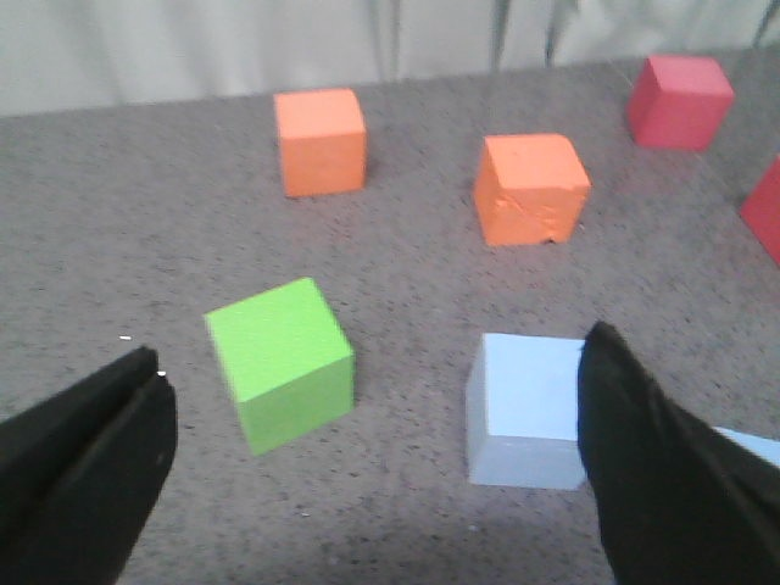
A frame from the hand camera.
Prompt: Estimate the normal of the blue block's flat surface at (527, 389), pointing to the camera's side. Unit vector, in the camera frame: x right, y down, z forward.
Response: (0.03, -0.64, -0.77)

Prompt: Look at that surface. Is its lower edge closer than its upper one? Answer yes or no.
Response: Yes.

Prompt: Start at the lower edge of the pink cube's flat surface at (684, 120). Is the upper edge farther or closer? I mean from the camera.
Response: Closer.

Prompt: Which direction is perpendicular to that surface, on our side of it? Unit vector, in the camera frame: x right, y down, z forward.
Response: (-0.10, 0.79, -0.61)

